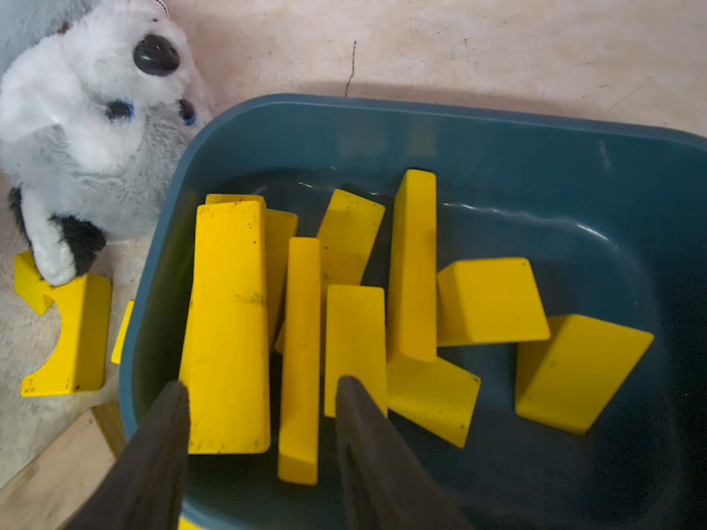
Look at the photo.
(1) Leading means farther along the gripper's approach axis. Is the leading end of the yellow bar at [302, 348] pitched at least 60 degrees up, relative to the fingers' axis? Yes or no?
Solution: No
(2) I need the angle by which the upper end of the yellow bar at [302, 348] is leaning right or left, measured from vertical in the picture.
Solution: 1 degree right
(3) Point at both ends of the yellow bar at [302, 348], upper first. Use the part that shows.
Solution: [305, 238] and [299, 483]
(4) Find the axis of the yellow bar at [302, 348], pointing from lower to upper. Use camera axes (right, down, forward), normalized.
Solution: x=0.00, y=-0.97, z=0.24
